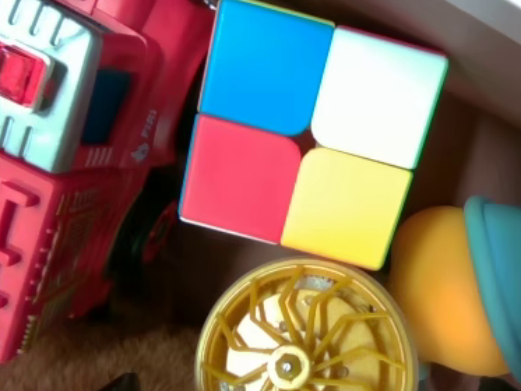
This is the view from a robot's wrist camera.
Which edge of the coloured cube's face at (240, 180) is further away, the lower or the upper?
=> The lower edge
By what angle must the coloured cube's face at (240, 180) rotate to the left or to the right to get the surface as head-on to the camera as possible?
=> Turn it 10° to the right
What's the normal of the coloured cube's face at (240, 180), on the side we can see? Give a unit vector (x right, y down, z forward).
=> [-0.14, 0.20, -0.97]
